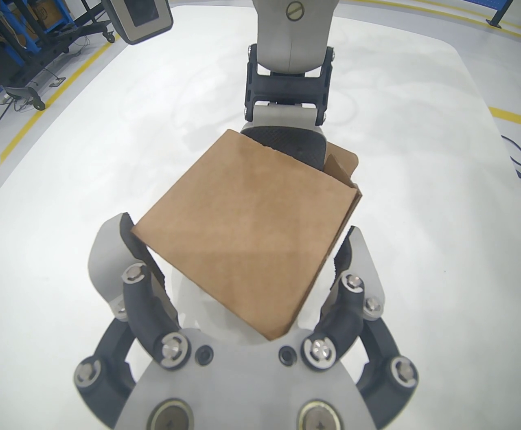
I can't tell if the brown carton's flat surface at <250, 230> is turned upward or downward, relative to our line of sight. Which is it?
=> Up
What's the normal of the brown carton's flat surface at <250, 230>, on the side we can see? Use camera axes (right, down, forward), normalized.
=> [0.05, -0.35, -0.94]
